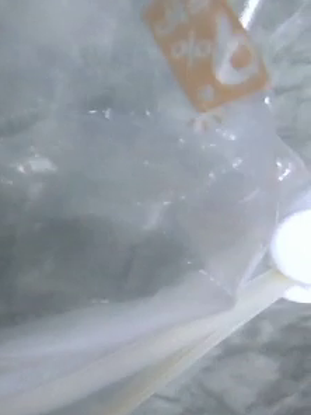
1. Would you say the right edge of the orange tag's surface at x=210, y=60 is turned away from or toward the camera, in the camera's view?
Away.
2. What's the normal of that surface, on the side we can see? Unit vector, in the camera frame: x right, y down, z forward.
[0.48, 0.11, -0.87]
